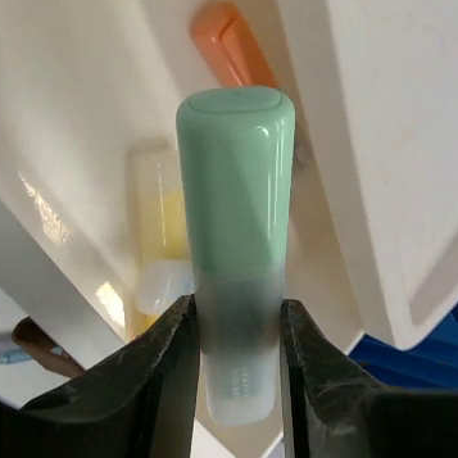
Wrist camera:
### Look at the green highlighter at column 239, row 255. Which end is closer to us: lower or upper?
upper

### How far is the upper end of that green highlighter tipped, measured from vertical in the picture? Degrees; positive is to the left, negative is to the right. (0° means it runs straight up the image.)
1

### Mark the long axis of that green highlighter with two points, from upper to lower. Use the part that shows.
column 235, row 88 and column 243, row 425

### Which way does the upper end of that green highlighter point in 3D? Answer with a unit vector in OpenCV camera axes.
[-0.03, -0.81, -0.59]

